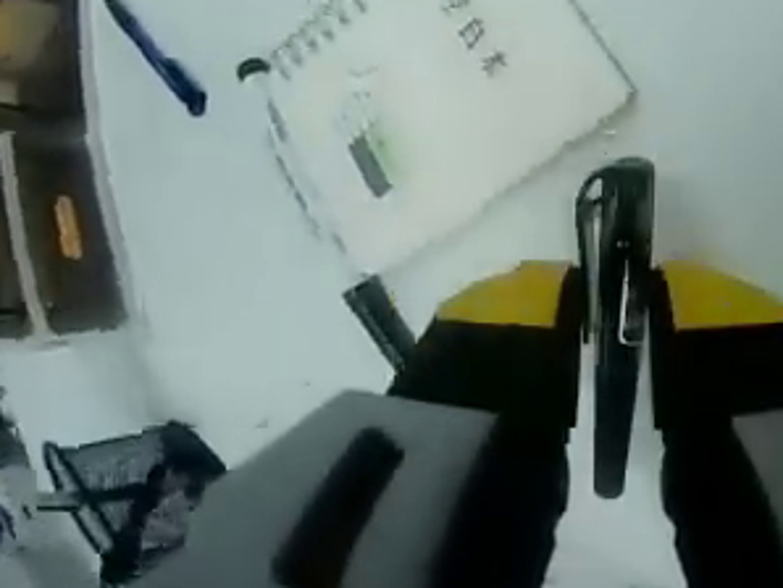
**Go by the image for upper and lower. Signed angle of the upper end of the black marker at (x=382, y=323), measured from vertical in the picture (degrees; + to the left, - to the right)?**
32

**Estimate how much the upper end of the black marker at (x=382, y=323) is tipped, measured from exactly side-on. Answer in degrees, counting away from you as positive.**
-8

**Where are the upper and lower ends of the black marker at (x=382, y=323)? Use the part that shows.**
(x=358, y=283) and (x=408, y=363)

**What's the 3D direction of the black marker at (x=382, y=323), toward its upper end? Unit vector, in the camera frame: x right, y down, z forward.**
[-0.49, -0.87, -0.10]

